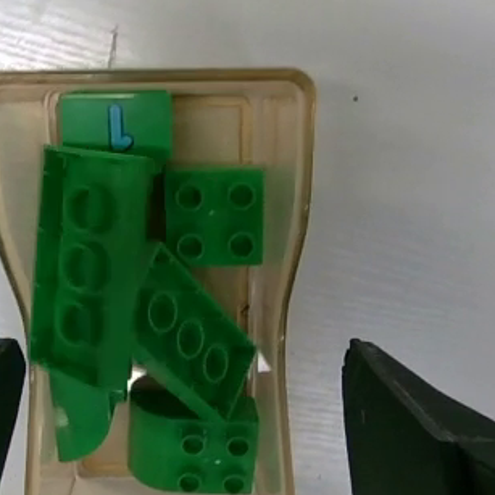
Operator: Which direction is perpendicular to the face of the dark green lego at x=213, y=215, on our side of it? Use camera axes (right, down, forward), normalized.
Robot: (0.04, 0.34, -0.94)
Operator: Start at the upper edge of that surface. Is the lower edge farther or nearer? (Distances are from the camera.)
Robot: farther
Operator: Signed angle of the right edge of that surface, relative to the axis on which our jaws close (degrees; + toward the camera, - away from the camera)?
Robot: 2
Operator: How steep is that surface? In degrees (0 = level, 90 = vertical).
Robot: 7°
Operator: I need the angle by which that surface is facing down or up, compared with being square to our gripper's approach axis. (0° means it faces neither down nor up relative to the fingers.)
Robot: up by 27°
